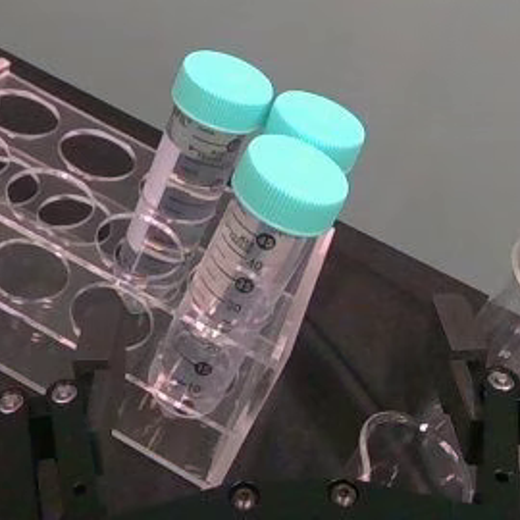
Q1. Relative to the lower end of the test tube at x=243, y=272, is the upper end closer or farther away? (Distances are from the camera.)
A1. Closer

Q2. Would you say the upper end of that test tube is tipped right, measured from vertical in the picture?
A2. Yes

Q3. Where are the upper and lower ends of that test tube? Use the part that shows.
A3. x=310, y=145 and x=170, y=411

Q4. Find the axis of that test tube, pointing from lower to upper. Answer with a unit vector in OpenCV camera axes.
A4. (0.39, -0.71, -0.59)

